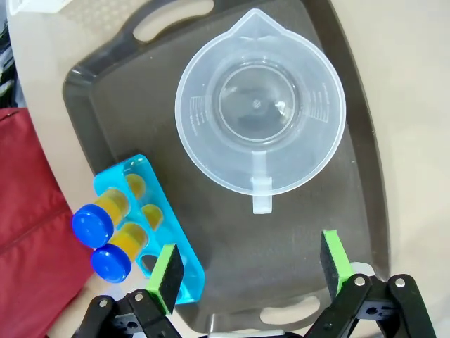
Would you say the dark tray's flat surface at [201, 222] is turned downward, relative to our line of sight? yes
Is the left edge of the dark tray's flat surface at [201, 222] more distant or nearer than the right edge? more distant
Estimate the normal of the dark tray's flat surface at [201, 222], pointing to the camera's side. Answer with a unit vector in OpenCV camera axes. (-0.11, 0.30, -0.95)
